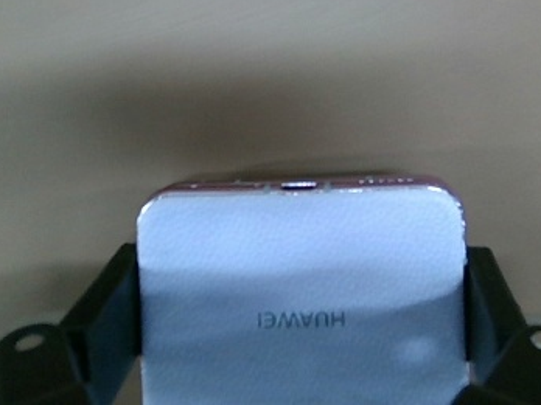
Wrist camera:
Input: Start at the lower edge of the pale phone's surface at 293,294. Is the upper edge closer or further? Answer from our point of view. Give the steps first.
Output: Normal (right, down, forward): [-0.12, 0.19, -0.97]
Result: Closer.
